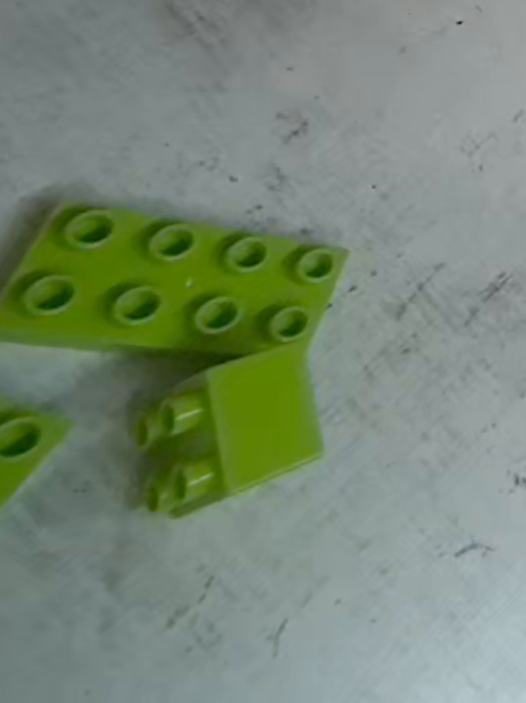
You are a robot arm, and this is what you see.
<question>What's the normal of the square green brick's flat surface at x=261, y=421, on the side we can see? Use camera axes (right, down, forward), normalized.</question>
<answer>(0.27, -0.17, -0.95)</answer>
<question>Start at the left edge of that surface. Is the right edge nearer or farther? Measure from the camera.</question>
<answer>Farther.</answer>
